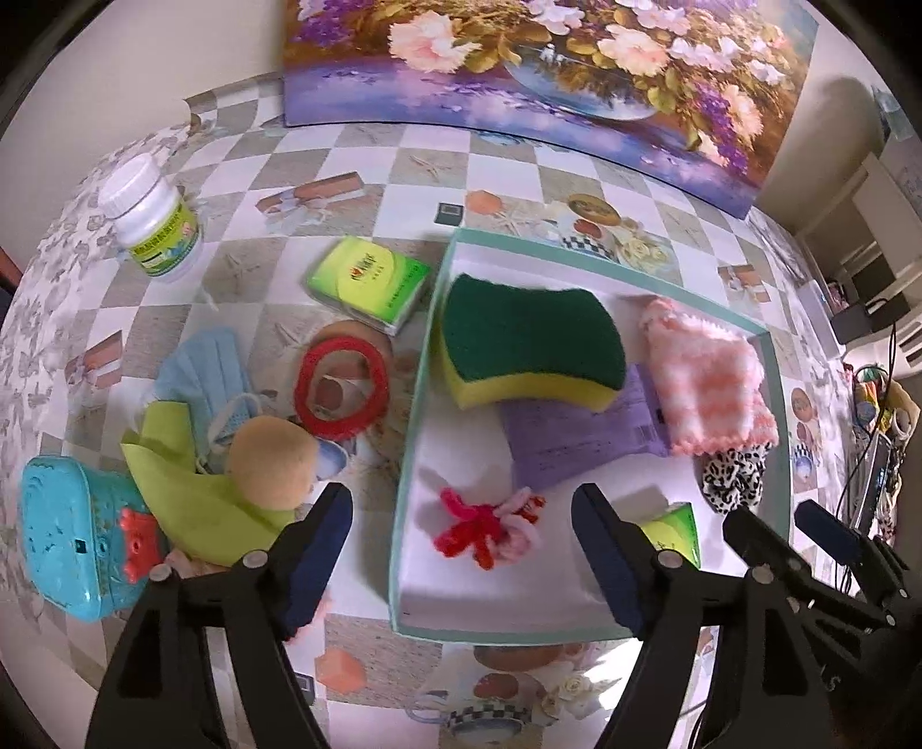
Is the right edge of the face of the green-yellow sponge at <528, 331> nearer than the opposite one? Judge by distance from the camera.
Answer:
no
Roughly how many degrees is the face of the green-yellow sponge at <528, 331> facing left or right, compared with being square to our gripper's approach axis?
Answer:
right by 7 deg
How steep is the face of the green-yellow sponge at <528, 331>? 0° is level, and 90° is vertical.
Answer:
12 deg
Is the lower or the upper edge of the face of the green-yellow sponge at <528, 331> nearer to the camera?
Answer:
the lower edge
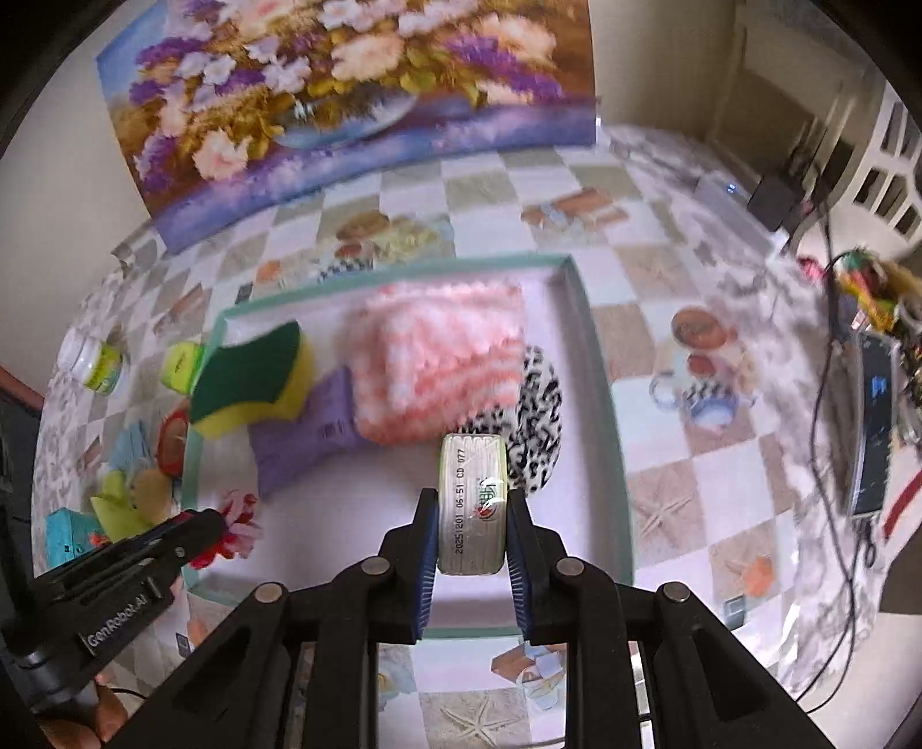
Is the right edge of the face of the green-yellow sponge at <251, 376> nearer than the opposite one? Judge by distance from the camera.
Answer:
yes
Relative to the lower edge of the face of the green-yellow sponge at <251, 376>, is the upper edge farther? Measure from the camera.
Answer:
yes
